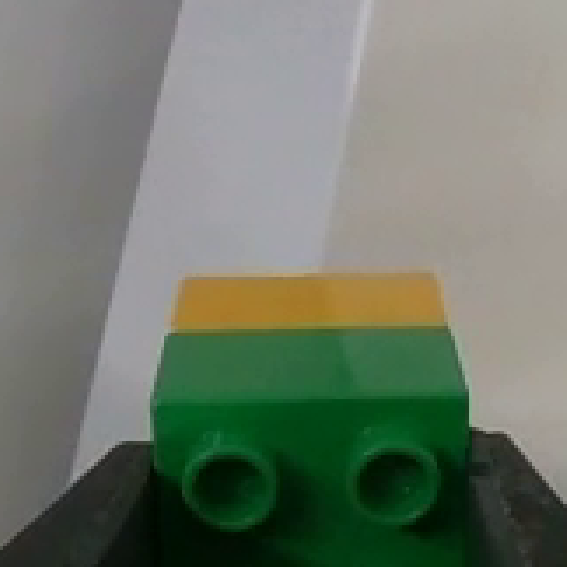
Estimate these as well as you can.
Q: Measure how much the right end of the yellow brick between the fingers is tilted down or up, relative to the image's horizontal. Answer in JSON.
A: {"direction": "none", "degrees": 0}
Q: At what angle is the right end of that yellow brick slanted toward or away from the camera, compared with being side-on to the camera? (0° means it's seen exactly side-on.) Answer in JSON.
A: {"direction": "toward", "degrees": 5}
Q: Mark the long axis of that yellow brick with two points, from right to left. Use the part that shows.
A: (442,304) and (173,305)
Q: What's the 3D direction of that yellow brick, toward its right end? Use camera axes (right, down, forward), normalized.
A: x=1.00, y=0.00, z=-0.10
